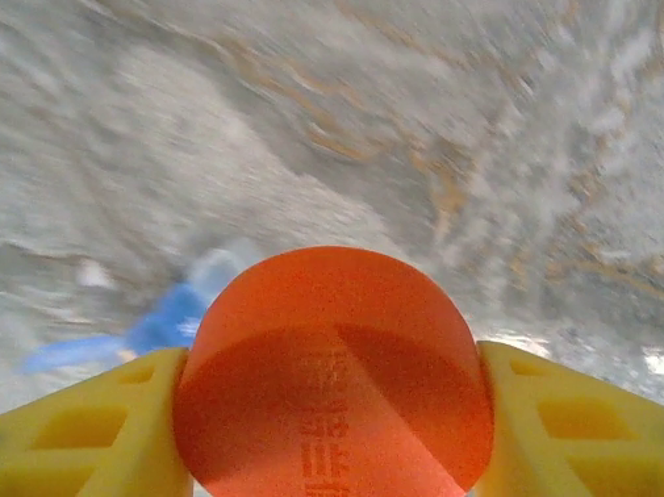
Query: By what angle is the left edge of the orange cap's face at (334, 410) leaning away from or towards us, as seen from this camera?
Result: 1 deg away.
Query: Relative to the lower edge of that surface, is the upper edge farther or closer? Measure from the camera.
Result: Closer.
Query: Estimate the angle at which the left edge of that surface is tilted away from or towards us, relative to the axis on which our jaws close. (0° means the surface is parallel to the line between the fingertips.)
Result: 2 deg away.
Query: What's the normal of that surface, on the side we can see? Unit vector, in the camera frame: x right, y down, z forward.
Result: x=-0.01, y=0.42, z=-0.91
